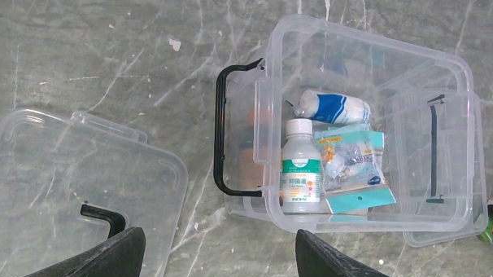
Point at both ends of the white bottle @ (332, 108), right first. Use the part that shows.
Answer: (370, 114) and (296, 103)
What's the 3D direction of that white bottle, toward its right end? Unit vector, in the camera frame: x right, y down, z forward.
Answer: (0.96, 0.11, 0.26)
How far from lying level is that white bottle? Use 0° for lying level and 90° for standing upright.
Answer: 6°
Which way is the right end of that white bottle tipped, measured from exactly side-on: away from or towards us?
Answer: Away
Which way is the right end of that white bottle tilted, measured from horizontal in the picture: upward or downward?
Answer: Down
